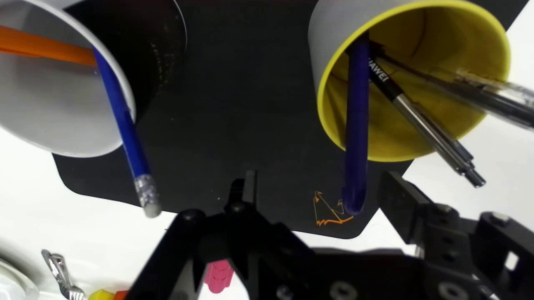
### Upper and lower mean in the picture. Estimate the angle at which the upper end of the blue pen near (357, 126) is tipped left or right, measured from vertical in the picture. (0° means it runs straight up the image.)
2° right

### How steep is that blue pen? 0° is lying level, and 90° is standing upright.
53°

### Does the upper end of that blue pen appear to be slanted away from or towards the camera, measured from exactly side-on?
away from the camera

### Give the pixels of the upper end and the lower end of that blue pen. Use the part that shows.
(361, 33) and (354, 214)

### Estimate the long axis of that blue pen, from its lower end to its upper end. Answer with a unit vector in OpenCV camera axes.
x=0.10, y=-0.97, z=0.20

